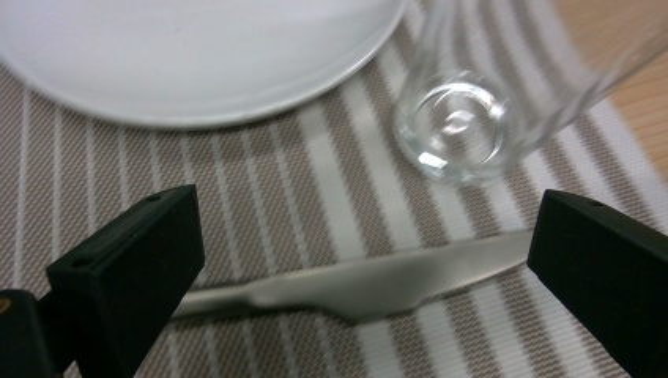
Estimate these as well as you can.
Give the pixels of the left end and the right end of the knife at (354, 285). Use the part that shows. (172, 312) and (539, 257)
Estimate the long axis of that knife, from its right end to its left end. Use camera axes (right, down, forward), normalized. (-0.99, 0.11, -0.12)
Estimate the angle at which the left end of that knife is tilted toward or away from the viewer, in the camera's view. 10 deg toward the viewer
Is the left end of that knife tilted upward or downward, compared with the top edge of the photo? Downward
